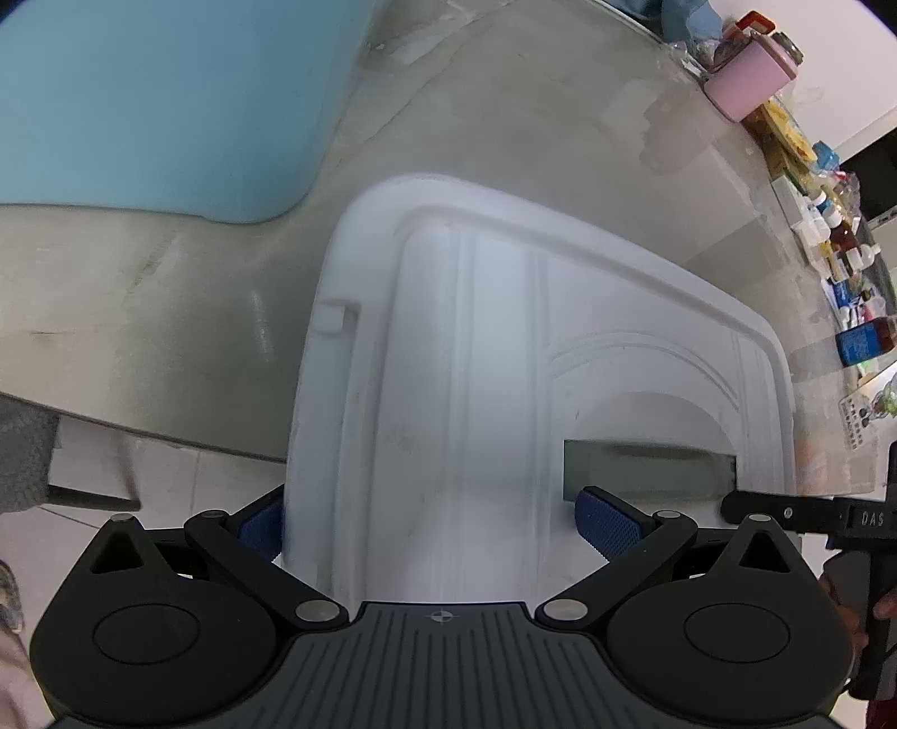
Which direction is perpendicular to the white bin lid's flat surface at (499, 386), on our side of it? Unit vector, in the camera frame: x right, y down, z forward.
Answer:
[0.36, -0.26, -0.90]
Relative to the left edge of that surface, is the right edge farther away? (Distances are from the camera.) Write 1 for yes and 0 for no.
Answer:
1
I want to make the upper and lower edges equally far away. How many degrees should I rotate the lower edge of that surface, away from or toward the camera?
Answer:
Turn it 14° away from the camera.
